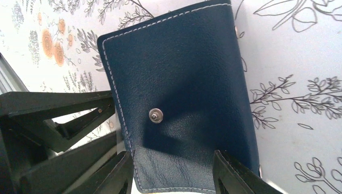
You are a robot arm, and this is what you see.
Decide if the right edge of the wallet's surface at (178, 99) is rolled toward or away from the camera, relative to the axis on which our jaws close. toward
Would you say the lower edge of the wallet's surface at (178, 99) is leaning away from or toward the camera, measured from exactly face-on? away
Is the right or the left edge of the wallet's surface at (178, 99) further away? left
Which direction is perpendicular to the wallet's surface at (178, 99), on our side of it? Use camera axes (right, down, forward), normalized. [-0.29, 0.22, -0.93]
